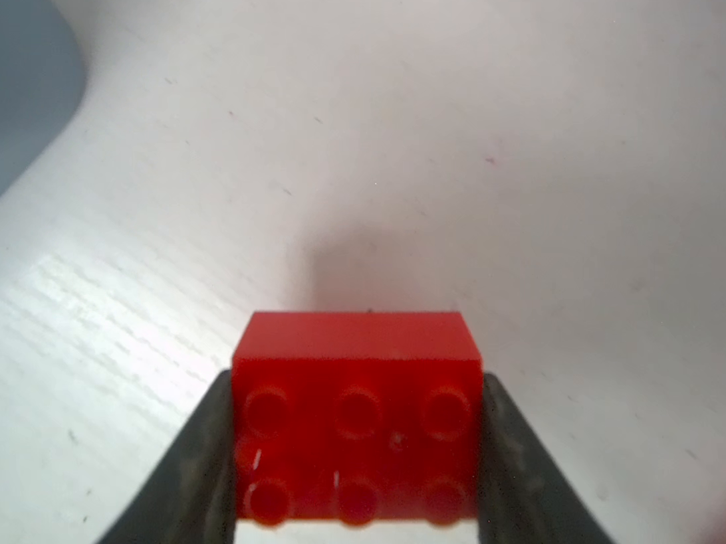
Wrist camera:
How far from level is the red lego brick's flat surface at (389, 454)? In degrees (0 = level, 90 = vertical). 2°.
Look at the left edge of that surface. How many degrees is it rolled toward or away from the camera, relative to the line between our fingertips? Toward the camera by 2°.
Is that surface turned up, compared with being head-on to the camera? No.
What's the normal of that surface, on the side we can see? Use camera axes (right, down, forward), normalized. [0.05, 0.28, -0.96]
